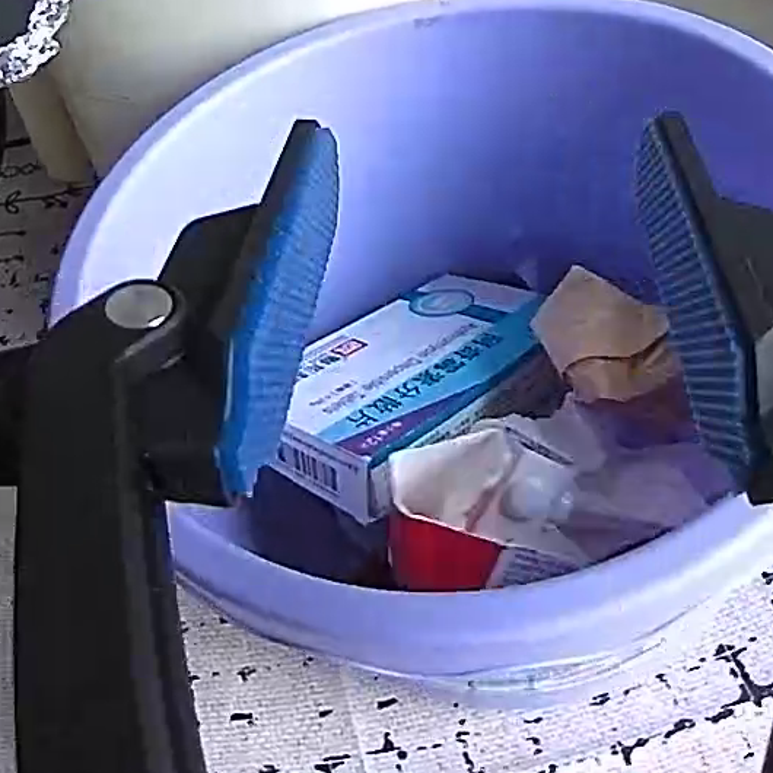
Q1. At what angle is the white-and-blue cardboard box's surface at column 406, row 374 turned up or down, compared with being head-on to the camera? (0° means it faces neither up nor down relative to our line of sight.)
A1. Up by 59°

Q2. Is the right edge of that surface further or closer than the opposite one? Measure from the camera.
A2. Closer

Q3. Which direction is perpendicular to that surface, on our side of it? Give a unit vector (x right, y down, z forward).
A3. x=-0.14, y=-0.84, z=-0.52

